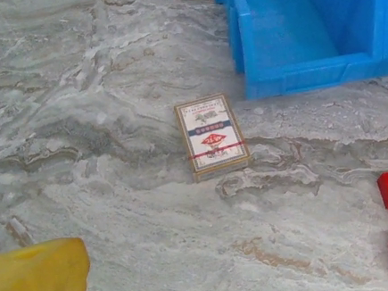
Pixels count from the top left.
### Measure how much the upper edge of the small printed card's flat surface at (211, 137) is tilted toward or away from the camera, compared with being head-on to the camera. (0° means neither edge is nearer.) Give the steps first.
Normal (right, down, forward): x=-0.11, y=-0.51, z=-0.86
Result: Away from the camera by 32 deg.

